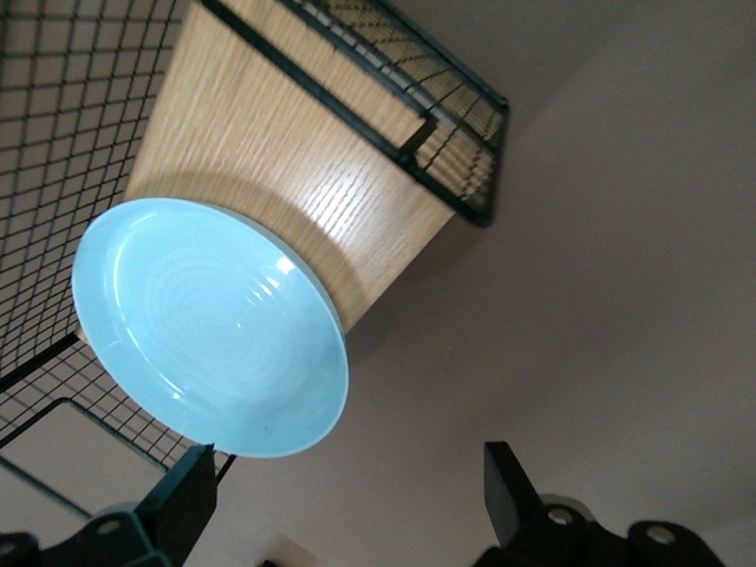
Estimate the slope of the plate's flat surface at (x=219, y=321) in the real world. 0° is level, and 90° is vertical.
2 deg
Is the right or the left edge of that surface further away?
The left edge
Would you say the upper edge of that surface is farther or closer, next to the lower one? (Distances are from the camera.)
Closer
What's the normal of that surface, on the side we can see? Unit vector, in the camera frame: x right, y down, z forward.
x=-0.25, y=0.48, z=-0.84
